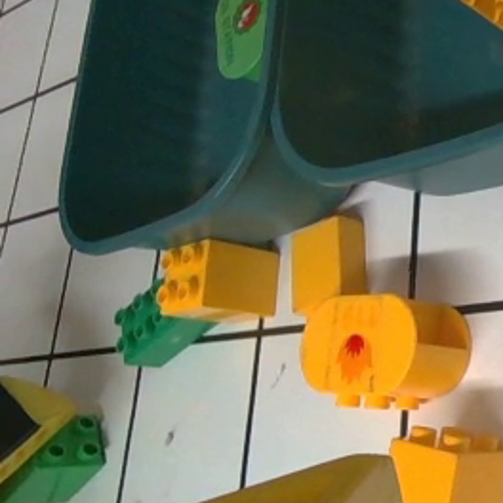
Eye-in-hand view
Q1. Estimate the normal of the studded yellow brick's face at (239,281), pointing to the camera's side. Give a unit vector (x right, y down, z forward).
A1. (0.55, -0.10, -0.83)

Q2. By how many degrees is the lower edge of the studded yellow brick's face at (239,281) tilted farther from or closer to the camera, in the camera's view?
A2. 5° closer.

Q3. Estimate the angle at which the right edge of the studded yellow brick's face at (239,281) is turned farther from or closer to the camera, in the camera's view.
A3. 33° farther.

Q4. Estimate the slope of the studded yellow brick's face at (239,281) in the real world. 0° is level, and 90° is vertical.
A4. 88°.

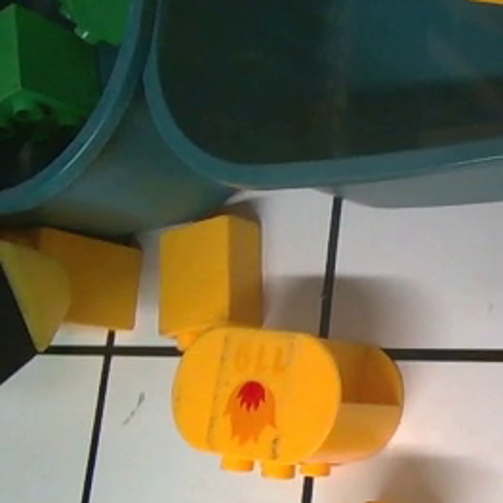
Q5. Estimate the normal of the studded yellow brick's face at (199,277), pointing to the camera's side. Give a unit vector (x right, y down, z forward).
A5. (-0.69, -0.21, -0.69)

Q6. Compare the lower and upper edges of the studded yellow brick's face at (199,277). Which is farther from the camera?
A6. Upper.

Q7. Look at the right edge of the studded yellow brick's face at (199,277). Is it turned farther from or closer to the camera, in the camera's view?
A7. Closer.

